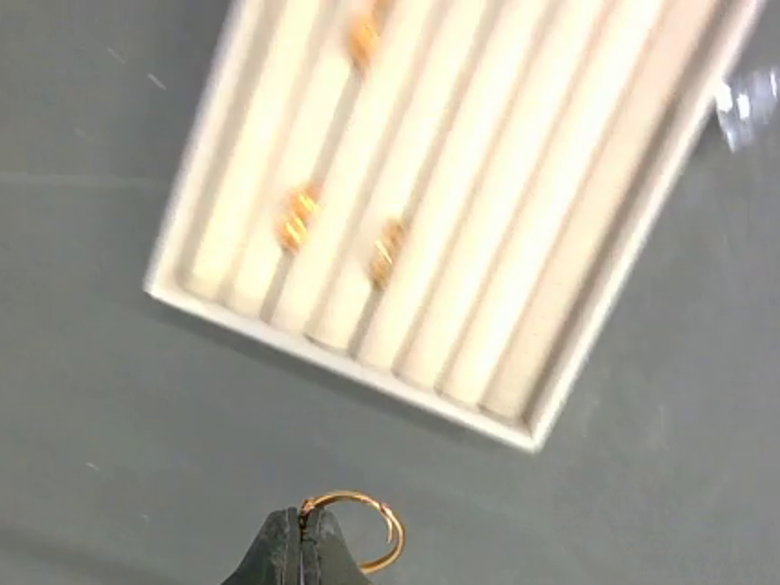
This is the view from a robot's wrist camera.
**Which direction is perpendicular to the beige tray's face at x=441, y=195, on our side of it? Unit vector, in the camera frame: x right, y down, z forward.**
x=-0.01, y=-0.01, z=-1.00

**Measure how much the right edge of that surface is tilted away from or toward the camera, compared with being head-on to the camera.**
3 deg away

